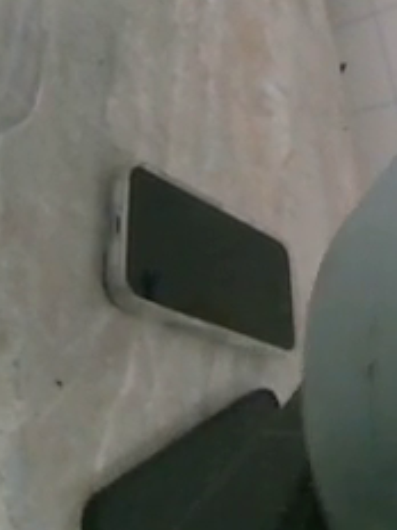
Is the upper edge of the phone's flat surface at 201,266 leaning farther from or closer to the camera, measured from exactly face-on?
farther
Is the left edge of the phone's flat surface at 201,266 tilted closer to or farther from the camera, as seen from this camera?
closer
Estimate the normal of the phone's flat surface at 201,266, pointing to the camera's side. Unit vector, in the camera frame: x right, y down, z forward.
(0.79, -0.24, -0.56)
